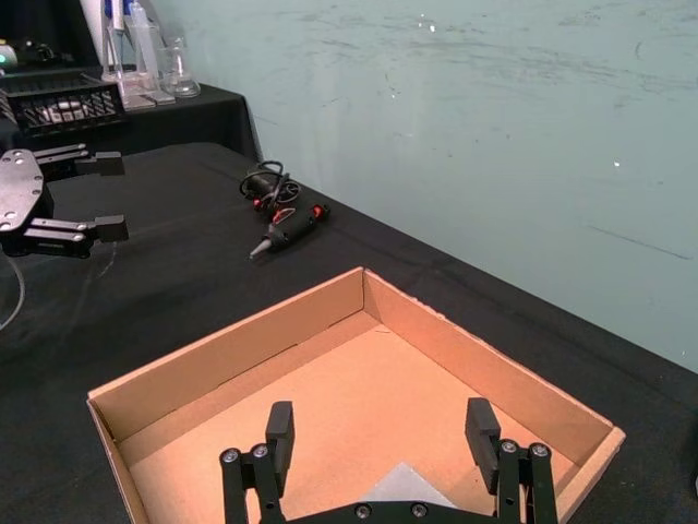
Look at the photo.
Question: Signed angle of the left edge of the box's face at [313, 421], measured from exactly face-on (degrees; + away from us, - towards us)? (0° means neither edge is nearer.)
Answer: 5

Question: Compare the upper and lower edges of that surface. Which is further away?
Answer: Upper.

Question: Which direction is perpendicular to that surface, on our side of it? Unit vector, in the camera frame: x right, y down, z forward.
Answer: (-0.01, -0.85, -0.53)

